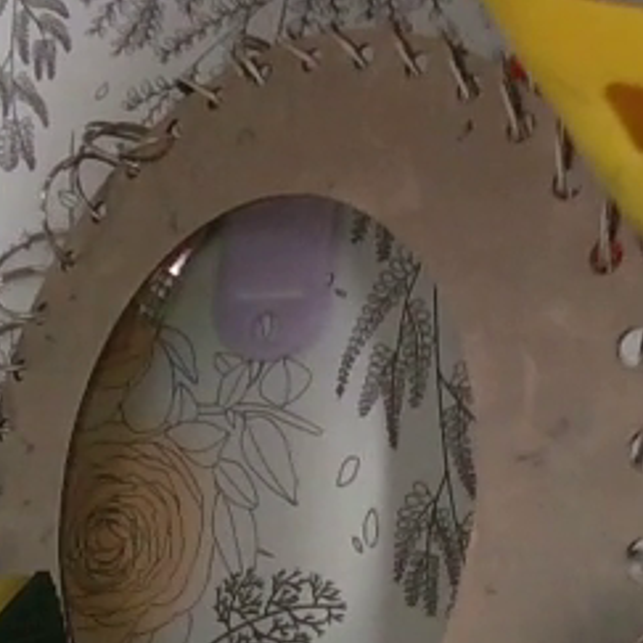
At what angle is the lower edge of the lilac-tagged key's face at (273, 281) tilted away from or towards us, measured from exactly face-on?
19 deg towards
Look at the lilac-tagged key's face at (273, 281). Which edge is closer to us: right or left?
right
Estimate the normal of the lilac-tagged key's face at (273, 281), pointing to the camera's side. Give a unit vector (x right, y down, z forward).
[-0.35, -0.26, -0.90]
